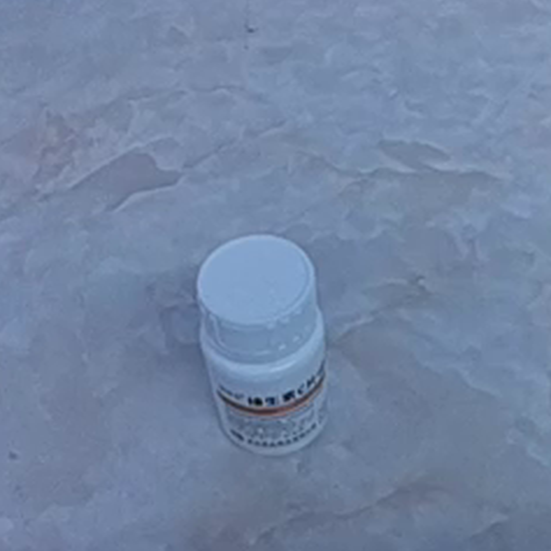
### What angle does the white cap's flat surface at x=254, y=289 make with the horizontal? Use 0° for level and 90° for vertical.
6°

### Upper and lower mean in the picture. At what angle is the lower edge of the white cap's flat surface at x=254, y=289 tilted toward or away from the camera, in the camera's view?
37° toward

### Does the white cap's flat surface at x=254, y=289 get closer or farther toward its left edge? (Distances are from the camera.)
farther

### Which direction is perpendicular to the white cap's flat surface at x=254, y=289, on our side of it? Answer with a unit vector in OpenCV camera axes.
[-0.11, -0.61, -0.79]

